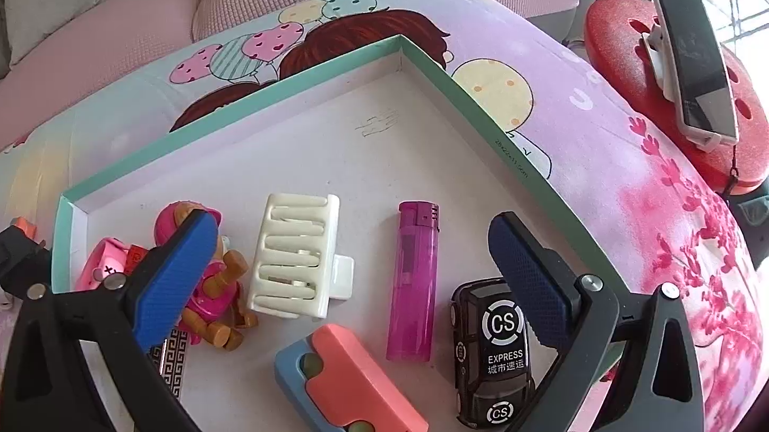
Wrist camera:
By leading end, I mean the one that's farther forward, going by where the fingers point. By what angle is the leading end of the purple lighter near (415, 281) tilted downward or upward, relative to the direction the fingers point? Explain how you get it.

Ends: upper (421, 200); lower (405, 361)
Axis, lower to upper (right, down, forward): [0.10, -0.93, 0.36]
Fingers: [-0.10, -0.53, 0.84]
Result: Up by 38°

